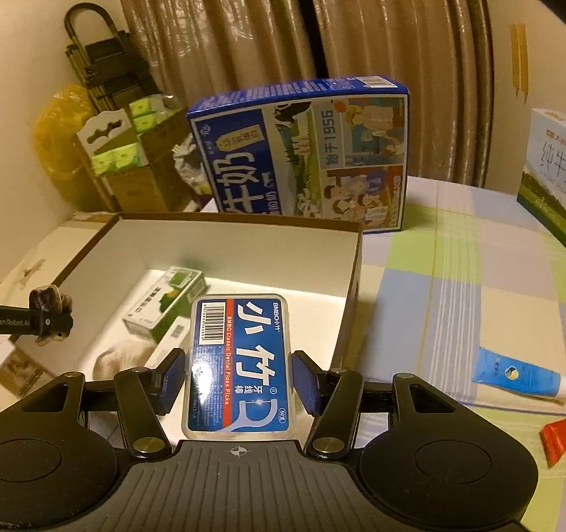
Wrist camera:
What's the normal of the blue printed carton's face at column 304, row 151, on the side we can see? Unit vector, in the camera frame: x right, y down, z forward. (0.02, 0.69, -0.72)
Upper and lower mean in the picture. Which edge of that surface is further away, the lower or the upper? the lower edge
